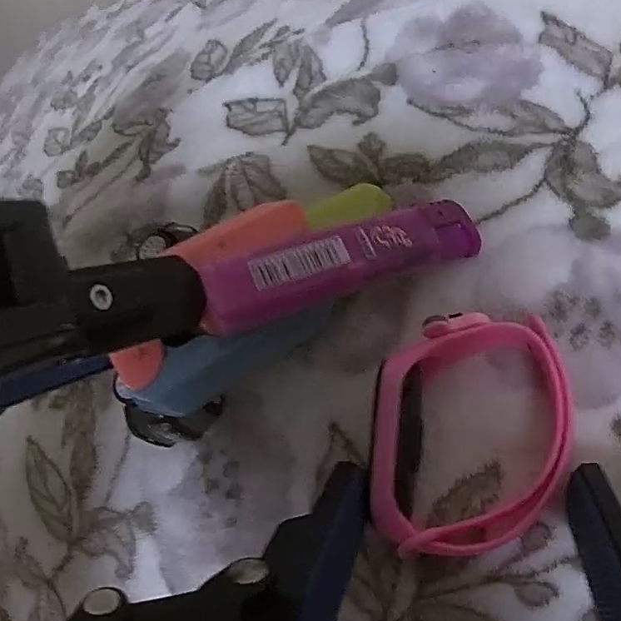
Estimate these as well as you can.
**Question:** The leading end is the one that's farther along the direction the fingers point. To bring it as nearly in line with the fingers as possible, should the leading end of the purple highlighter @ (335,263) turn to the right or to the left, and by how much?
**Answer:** turn it left by 48°

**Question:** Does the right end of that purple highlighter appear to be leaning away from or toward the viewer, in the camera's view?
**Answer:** away

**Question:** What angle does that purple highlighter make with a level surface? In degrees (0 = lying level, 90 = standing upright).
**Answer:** 32°

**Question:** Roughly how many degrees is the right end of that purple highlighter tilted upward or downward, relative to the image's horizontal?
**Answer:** up by 19°

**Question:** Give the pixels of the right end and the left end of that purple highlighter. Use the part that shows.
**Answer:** (474,218) and (199,313)

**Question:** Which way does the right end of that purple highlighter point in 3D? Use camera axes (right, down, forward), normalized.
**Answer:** (0.87, -0.34, 0.36)

